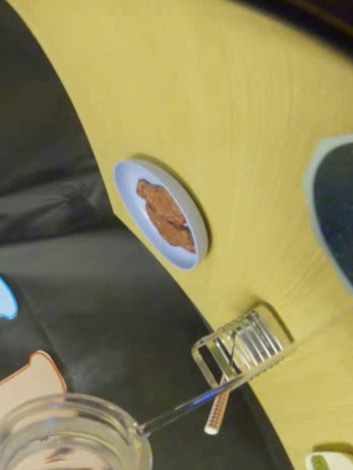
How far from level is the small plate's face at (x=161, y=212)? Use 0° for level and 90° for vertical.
0 degrees.
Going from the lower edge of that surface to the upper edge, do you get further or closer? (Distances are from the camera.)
Closer.
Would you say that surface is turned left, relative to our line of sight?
Yes.
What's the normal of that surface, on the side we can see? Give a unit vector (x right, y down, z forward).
x=-0.83, y=0.43, z=-0.35
